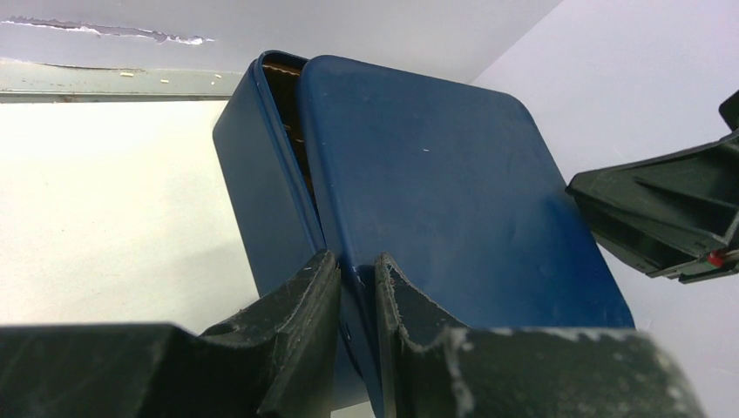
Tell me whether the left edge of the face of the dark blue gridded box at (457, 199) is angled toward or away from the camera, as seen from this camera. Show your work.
Normal (right, down, forward): (0.49, -0.45, -0.75)
Result: Toward.

